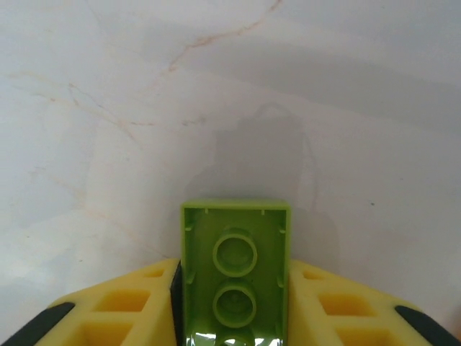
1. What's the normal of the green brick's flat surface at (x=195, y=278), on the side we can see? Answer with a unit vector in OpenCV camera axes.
x=-0.07, y=0.04, z=-1.00
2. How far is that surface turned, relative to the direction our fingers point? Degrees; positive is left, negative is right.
4
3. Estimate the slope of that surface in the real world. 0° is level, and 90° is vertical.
3 degrees.
